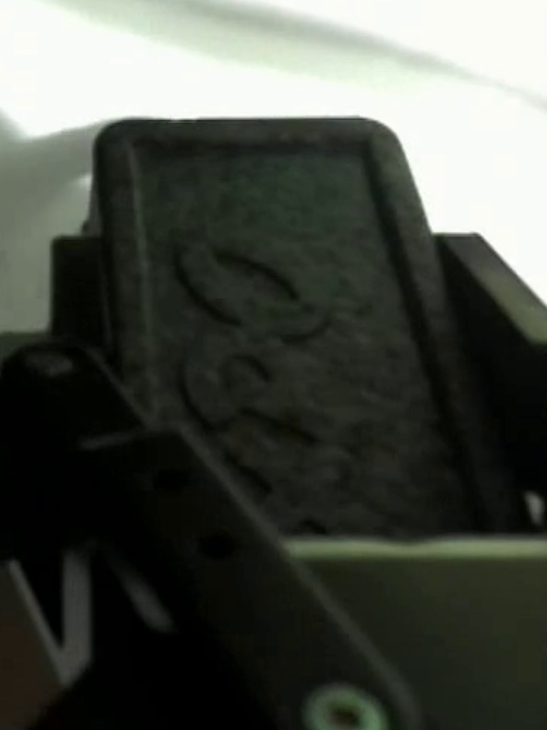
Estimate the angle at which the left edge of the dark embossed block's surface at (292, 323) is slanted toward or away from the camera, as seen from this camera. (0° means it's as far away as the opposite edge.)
Toward the camera by 14°.

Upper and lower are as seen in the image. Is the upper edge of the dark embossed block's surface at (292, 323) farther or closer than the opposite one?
Farther.

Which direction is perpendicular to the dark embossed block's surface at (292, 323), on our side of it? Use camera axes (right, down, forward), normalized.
x=0.18, y=-0.54, z=-0.82

